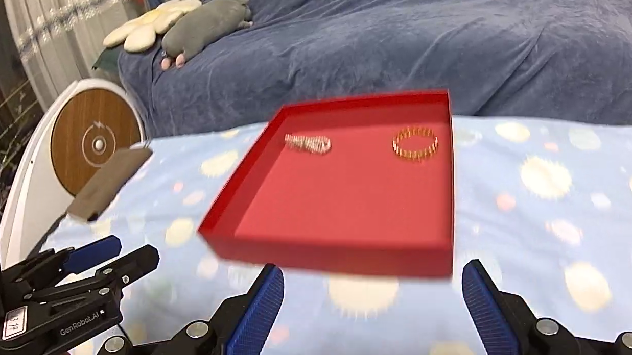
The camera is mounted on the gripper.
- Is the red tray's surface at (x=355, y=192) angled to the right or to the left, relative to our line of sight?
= to the left
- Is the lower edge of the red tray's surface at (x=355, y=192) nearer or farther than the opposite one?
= nearer
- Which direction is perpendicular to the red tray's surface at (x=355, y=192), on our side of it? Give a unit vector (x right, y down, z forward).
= [-0.29, -0.73, -0.62]
